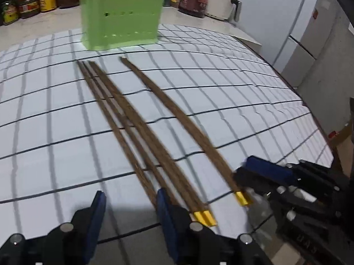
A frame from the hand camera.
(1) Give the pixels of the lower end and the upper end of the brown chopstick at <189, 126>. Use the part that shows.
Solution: <246, 204> and <121, 56>
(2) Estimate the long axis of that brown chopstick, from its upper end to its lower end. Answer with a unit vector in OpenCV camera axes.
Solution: (0.59, 0.73, -0.35)
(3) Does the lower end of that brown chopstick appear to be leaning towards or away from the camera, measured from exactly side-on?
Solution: Towards the camera.
